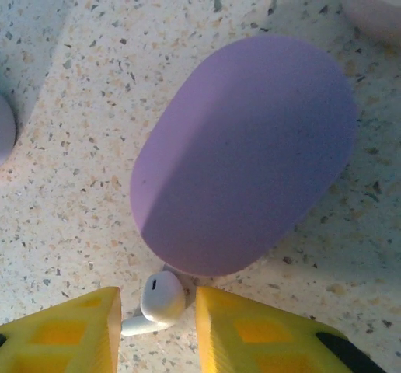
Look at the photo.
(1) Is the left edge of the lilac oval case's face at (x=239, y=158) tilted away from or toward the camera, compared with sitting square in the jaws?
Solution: Away.
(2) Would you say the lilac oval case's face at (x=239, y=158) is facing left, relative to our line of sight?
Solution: Yes.
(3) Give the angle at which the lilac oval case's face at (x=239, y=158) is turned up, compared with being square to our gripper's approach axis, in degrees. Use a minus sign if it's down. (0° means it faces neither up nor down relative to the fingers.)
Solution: 20
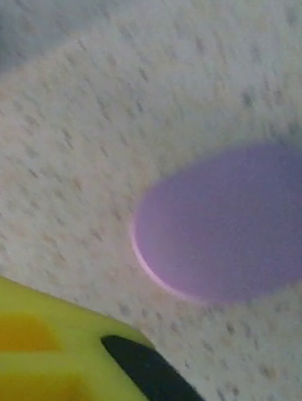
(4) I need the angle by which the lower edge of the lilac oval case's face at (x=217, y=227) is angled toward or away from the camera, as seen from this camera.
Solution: 8 degrees toward.
